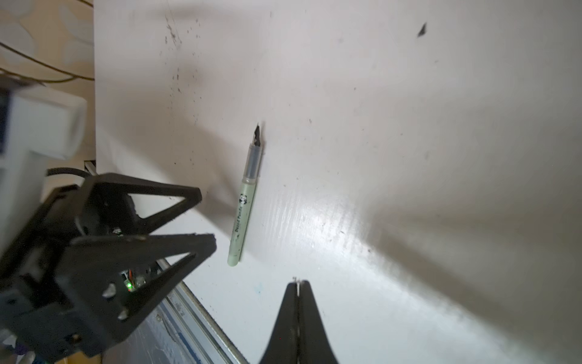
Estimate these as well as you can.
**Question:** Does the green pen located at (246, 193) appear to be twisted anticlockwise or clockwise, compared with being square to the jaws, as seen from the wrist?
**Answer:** Clockwise

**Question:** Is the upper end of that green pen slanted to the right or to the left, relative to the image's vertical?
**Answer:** To the right

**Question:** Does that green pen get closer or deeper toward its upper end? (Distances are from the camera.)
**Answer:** Closer

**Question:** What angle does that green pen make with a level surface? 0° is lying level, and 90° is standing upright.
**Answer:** 0 deg

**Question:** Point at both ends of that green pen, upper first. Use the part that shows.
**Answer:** (260, 126) and (232, 266)

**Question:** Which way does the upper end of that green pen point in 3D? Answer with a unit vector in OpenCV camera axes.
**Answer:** [0.25, -0.92, -0.30]

